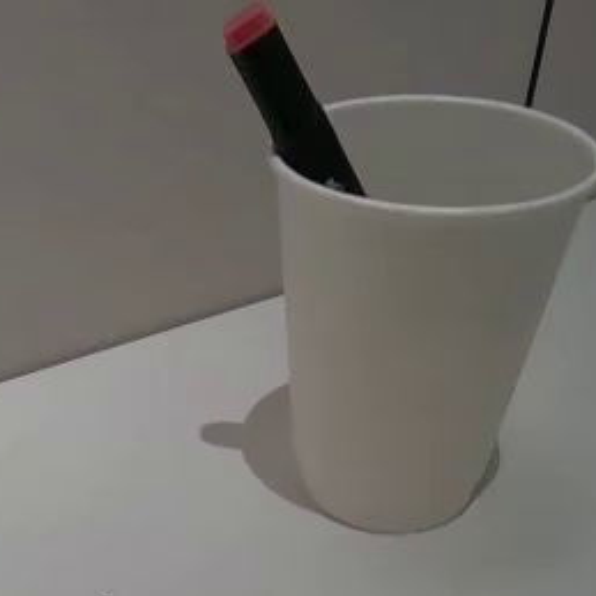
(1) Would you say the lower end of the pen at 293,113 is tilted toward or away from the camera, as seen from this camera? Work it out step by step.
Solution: Ends: lower 348,204; upper 234,17
Axis, upper to lower (right, down, forward): [0.52, 0.73, 0.43]
Result: away
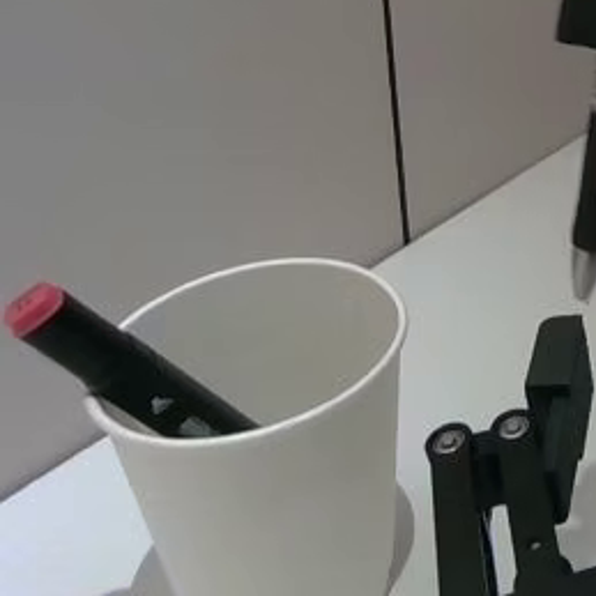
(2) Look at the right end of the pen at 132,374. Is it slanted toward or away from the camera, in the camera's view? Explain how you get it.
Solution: Ends: right 242,441; left 12,302
Axis, left to right (right, down, forward): [0.67, 0.56, 0.48]
Result: away
